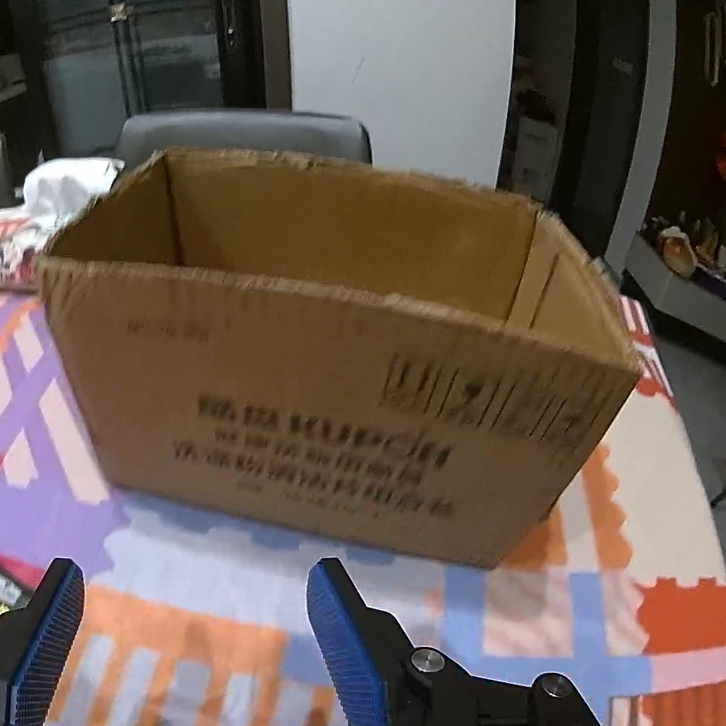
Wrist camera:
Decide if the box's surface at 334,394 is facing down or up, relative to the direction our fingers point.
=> Down.
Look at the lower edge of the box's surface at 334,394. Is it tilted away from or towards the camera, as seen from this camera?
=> Away.
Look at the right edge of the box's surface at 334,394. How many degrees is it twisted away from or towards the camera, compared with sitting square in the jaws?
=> Towards by 19 deg.
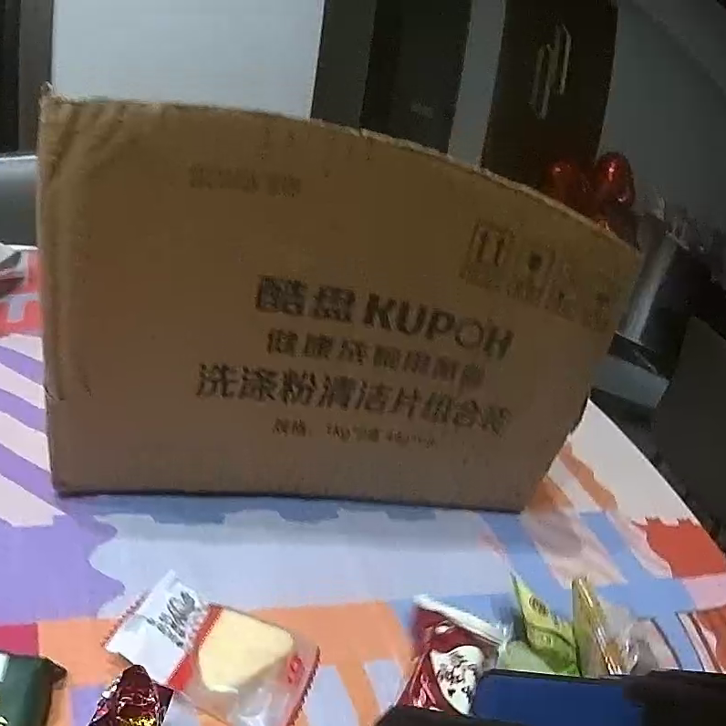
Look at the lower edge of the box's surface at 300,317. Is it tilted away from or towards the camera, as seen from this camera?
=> Away.
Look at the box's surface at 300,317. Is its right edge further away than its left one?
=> Yes.
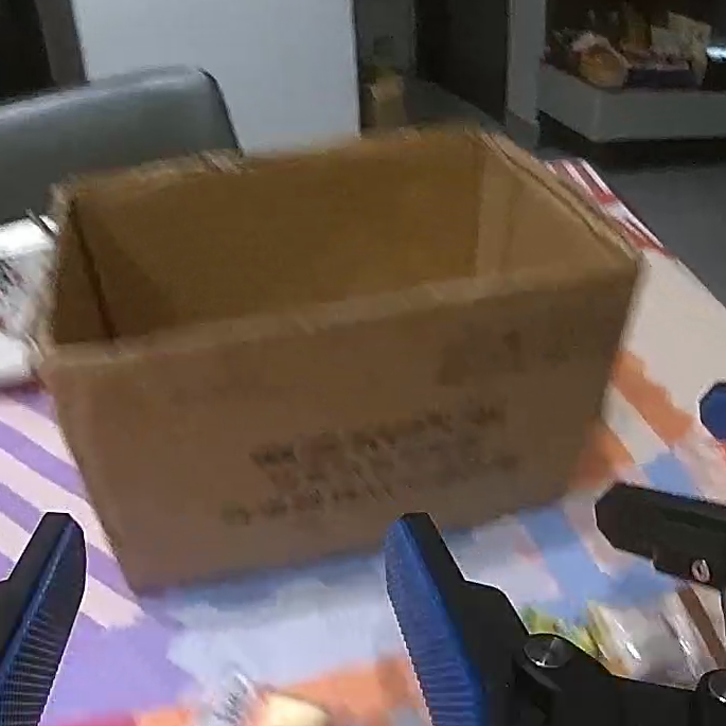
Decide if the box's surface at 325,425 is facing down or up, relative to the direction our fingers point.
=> Down.
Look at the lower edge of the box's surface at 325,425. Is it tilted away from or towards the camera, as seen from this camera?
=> Away.
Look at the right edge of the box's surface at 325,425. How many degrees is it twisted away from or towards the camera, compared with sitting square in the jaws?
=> Away by 7 deg.
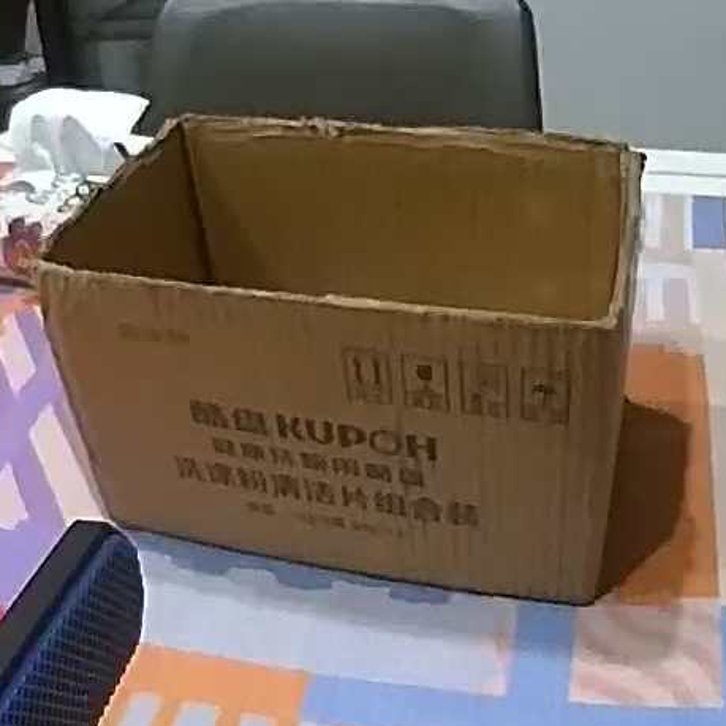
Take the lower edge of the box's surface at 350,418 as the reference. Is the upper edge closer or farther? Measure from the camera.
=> Closer.
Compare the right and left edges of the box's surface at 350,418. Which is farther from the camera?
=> Left.
